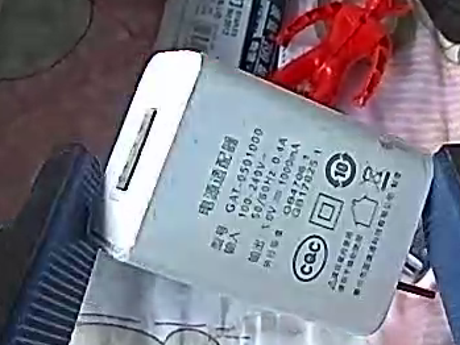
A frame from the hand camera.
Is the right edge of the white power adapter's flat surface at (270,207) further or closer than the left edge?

Further.

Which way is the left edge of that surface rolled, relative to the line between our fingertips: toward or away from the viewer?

Toward the viewer.

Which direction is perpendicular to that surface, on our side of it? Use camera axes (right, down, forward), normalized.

[0.37, 0.13, -0.92]

